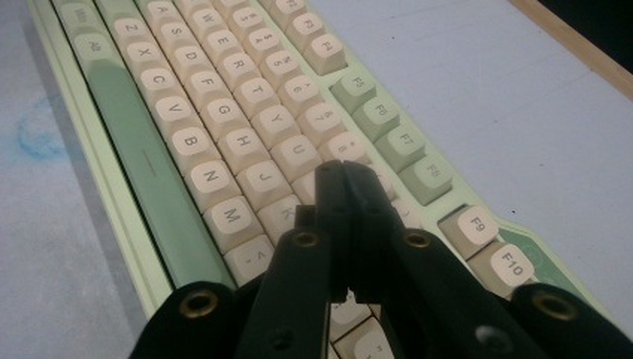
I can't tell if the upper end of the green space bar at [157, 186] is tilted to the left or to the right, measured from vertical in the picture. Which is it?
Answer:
Left.
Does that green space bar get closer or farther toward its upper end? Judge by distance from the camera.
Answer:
Farther.
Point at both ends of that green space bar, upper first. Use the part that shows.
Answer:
[101, 62] and [207, 298]
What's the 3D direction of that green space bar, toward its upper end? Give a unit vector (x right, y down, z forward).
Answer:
(-0.53, -0.78, 0.34)
